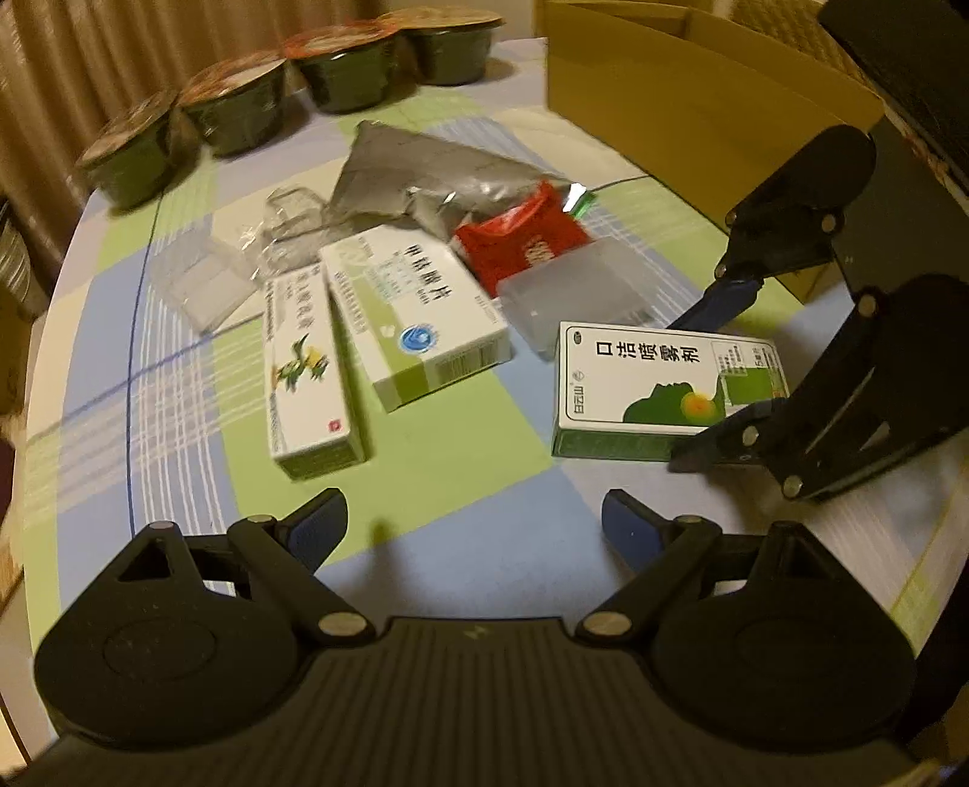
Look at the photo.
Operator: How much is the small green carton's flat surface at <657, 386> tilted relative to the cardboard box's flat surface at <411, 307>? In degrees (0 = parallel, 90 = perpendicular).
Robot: 6°
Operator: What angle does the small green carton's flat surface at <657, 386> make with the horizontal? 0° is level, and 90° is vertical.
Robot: 4°
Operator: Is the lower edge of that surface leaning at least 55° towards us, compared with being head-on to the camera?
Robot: nope
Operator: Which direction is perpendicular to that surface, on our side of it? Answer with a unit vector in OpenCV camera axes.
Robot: x=-0.05, y=-0.47, z=-0.88
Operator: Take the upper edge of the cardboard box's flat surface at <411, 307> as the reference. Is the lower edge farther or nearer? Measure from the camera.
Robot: nearer
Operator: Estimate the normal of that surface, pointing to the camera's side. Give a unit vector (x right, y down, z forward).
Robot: x=-0.04, y=-0.55, z=-0.83
